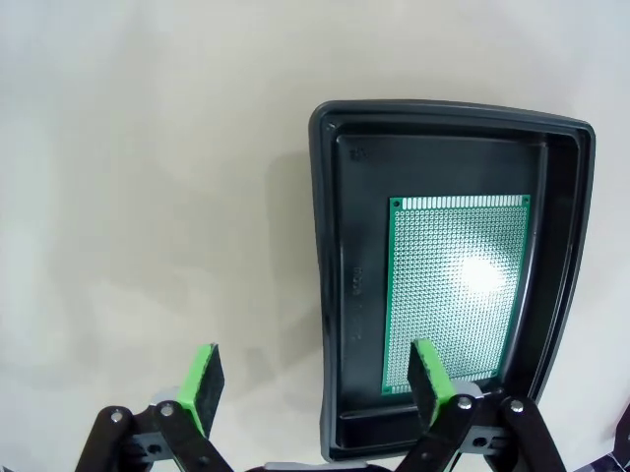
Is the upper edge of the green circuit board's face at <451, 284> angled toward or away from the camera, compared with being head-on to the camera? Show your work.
Normal (right, down, forward): x=0.04, y=0.30, z=-0.95
Result: toward the camera
